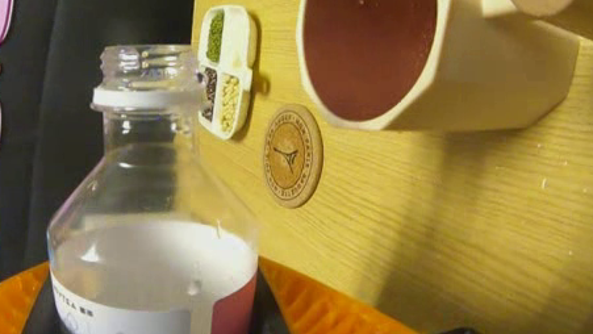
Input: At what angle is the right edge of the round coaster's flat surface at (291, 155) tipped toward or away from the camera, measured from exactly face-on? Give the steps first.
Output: Normal (right, down, forward): (-0.80, -0.08, -0.59)
Result: toward the camera by 55 deg
